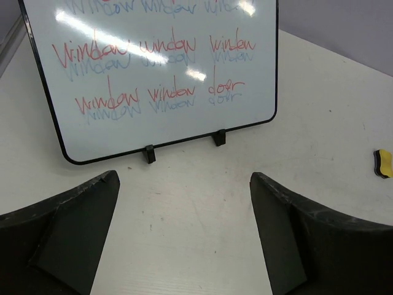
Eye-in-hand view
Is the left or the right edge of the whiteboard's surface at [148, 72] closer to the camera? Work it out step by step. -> Normal (right, down, forward): [0.43, 0.27, -0.86]
Result: left
